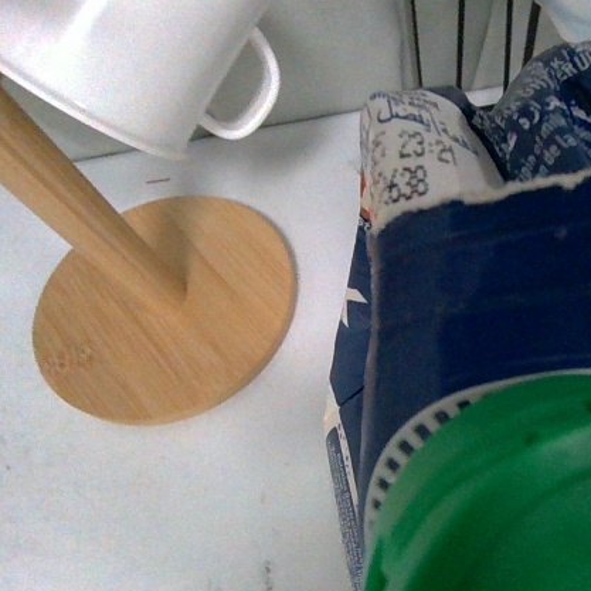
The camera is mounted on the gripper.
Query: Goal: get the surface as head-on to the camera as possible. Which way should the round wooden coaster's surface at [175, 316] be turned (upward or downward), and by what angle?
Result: Turn it downward by 28°
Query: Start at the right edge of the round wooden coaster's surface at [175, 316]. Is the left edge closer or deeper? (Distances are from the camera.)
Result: Deeper
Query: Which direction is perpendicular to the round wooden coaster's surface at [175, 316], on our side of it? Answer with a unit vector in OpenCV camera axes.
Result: [-0.24, -0.47, -0.85]
